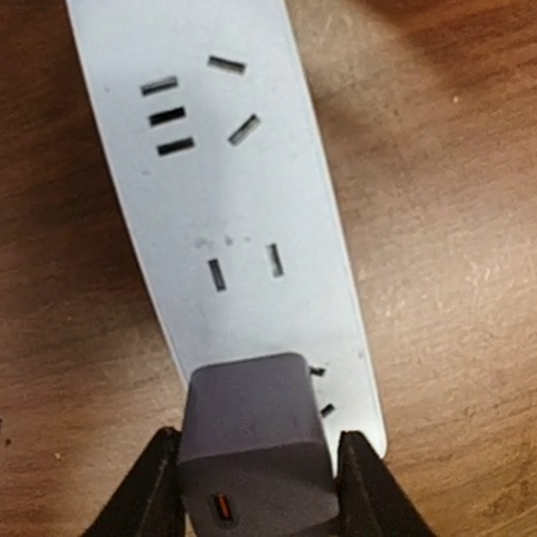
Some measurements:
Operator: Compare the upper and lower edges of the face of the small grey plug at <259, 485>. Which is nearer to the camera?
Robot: Upper
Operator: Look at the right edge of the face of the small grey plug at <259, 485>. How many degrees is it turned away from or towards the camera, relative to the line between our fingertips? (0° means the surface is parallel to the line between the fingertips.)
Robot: Away by 2°
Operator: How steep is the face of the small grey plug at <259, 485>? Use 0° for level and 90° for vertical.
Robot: 9°
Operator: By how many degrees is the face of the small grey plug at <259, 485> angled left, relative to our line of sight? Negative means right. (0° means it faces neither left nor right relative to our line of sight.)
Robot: -2
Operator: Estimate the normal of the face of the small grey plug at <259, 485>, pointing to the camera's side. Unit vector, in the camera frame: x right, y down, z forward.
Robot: x=0.05, y=0.16, z=-0.99
